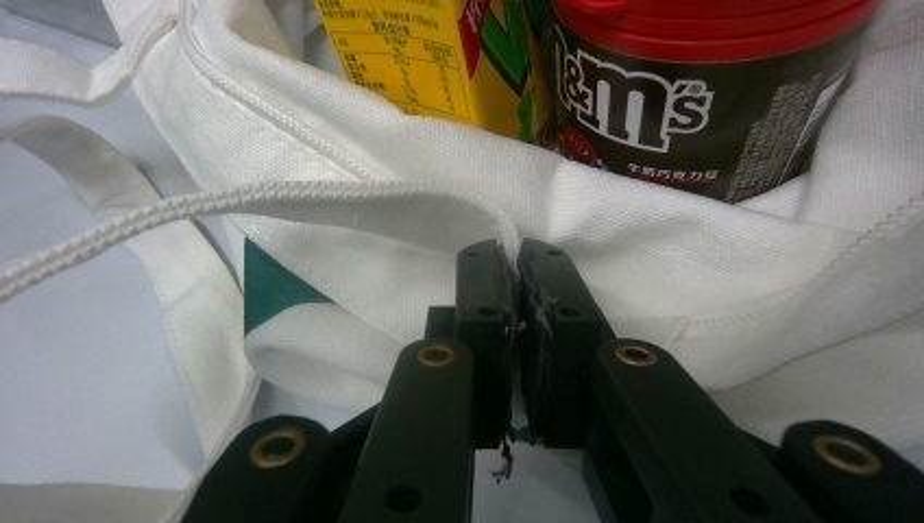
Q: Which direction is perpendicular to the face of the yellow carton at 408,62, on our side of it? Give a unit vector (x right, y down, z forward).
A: (-0.46, 0.77, -0.44)
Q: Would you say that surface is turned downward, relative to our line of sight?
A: Yes
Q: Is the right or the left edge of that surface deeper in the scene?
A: Left
